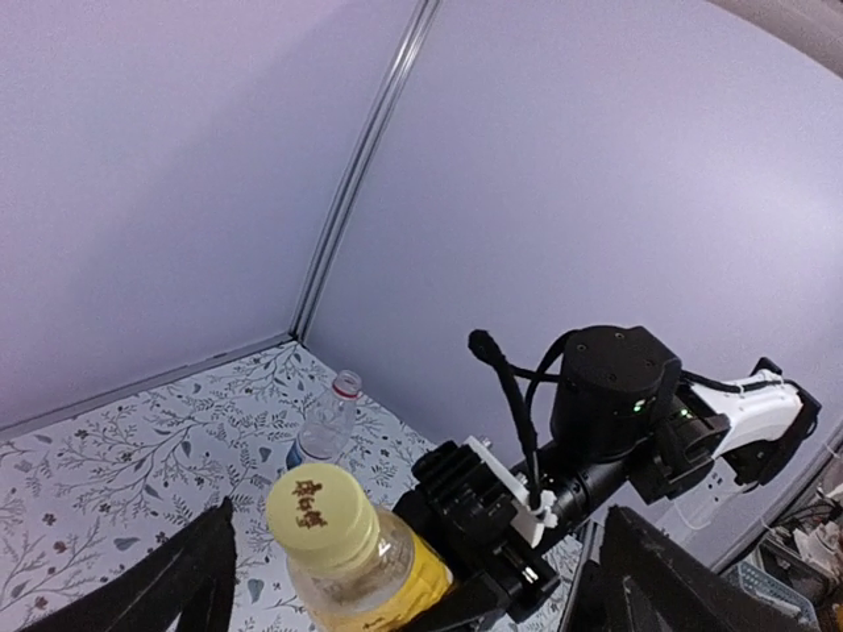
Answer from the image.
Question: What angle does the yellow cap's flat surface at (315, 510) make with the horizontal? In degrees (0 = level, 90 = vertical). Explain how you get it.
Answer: Normal (right, down, forward): (-0.12, -0.65, -0.75)
Up: (0.40, -0.84, -0.38)
Result: 39°

